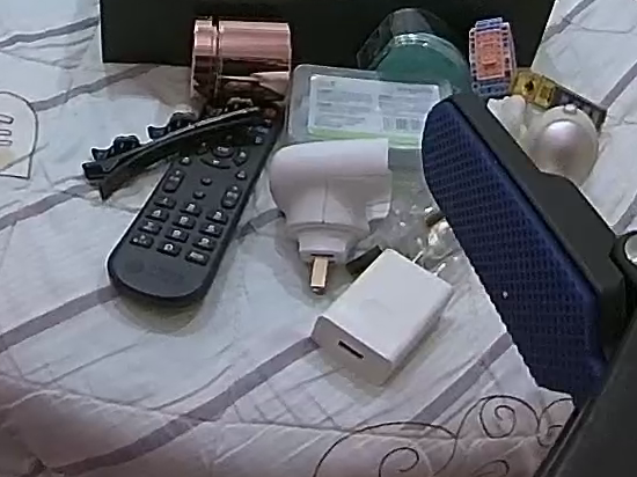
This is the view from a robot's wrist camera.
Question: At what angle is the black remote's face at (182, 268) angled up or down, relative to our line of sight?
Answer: up by 37°

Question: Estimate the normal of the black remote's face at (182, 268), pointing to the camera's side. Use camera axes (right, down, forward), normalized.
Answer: [0.15, -0.63, -0.76]

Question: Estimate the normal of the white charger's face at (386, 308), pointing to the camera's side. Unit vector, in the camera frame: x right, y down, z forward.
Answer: [0.16, -0.60, -0.79]

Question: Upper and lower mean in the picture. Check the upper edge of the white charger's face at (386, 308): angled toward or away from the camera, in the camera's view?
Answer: away

